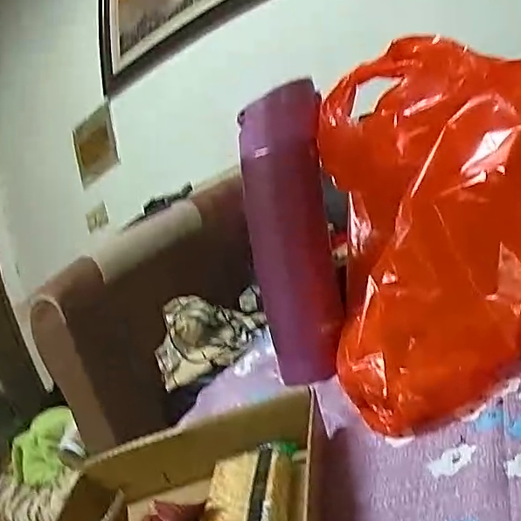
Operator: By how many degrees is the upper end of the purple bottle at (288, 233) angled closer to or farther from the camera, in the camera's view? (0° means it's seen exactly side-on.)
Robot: Closer by 1°.
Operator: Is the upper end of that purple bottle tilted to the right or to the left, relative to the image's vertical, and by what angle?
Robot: Left by 7°.
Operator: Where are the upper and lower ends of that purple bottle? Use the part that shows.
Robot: (279, 82) and (315, 381)
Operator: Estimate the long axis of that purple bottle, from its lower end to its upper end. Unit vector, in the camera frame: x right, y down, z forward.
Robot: (-0.20, -0.98, -0.05)
